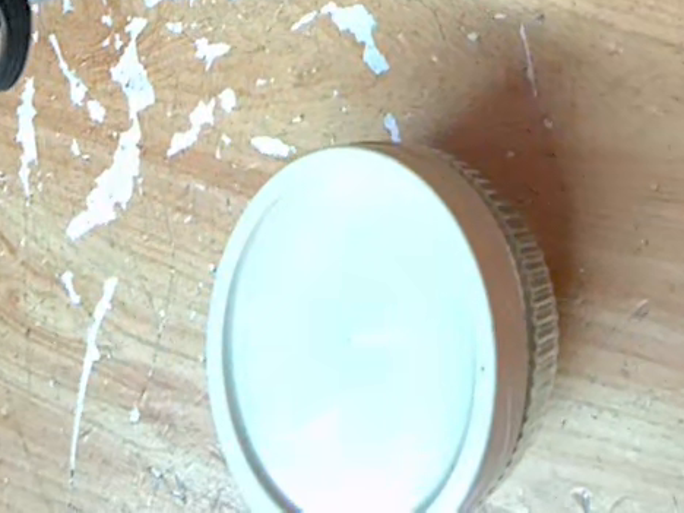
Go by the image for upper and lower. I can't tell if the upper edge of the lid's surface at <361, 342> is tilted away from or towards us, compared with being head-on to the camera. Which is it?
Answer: towards us
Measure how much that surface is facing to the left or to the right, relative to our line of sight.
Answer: 23 degrees to the left
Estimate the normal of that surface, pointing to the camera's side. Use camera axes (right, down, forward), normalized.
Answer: (-0.39, 0.11, -0.91)
